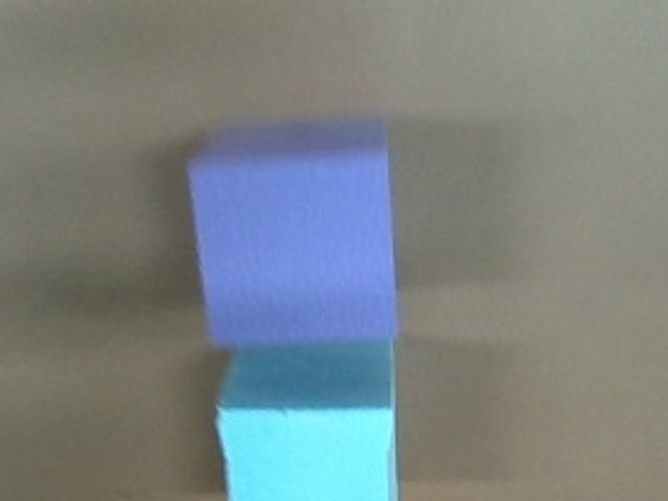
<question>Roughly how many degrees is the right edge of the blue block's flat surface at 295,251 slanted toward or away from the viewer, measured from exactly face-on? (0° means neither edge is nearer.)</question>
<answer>toward by 6°</answer>
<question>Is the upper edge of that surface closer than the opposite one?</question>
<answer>yes</answer>
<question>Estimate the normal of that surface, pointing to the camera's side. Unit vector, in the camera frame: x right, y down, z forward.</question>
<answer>x=-0.07, y=0.35, z=-0.93</answer>
